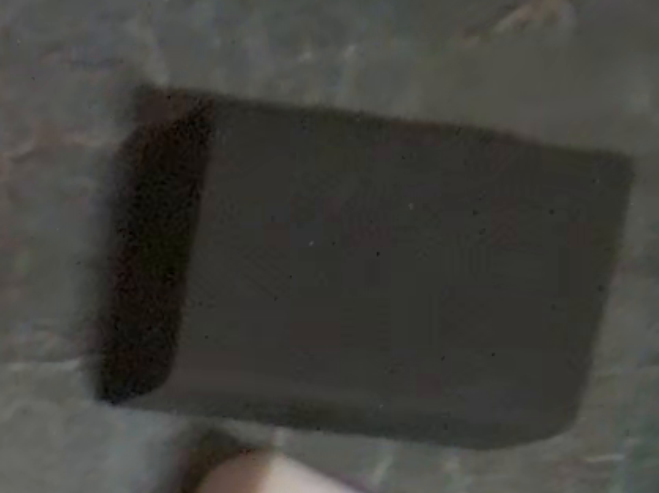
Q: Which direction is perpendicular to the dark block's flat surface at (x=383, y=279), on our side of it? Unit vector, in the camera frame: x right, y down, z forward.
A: [0.68, -0.22, -0.70]
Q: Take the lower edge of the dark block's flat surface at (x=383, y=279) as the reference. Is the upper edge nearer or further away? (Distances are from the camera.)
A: Further away.
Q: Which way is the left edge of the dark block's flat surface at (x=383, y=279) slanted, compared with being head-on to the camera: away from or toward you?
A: Toward.
